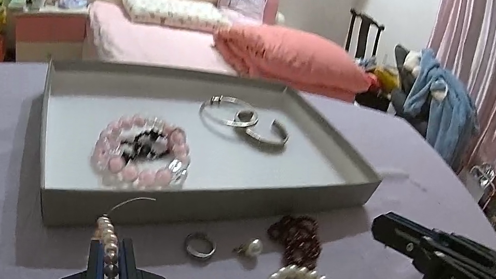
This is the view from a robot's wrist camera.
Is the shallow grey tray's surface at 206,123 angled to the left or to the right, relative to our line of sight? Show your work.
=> Normal (right, down, forward): x=0.36, y=-0.80, z=-0.48
Result: right
